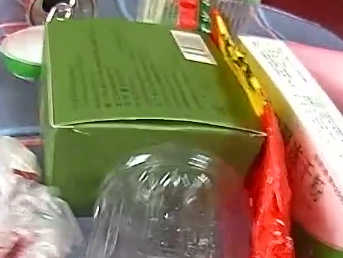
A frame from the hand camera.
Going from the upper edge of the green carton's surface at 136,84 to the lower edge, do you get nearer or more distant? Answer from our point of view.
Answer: Nearer
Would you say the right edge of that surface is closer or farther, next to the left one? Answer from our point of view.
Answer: Farther
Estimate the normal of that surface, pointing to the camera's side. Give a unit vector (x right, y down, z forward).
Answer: (0.21, -0.75, -0.63)
